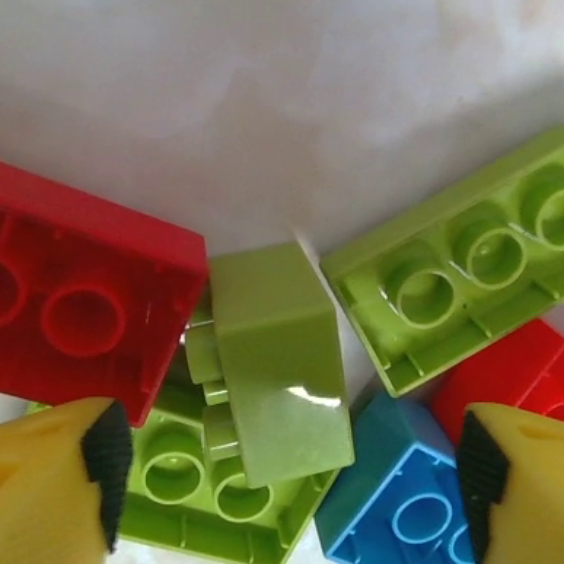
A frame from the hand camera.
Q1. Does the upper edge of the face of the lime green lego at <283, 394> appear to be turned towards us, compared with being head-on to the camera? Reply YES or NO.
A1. YES

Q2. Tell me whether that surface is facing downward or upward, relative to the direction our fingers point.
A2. up

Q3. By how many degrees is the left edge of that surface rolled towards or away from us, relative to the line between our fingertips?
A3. towards by 8°

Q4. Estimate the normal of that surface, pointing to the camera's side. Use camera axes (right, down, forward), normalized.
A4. (0.12, 0.38, -0.92)

